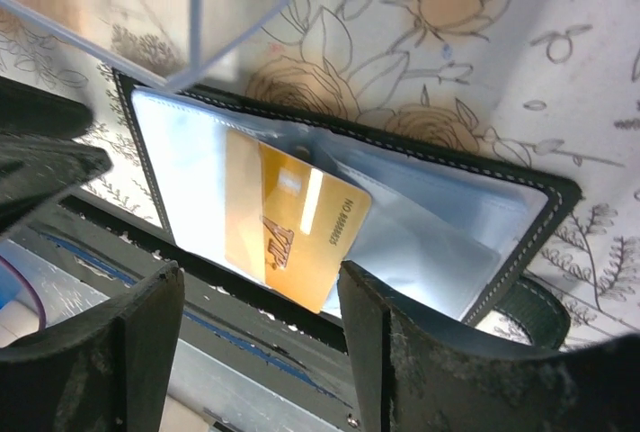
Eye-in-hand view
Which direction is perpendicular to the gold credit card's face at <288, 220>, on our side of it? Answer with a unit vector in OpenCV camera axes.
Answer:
(-0.39, 0.61, -0.69)
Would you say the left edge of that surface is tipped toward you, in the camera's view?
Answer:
no
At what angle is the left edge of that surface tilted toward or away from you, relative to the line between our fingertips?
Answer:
29° away
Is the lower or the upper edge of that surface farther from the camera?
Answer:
lower
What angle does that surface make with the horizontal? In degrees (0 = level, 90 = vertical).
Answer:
2°
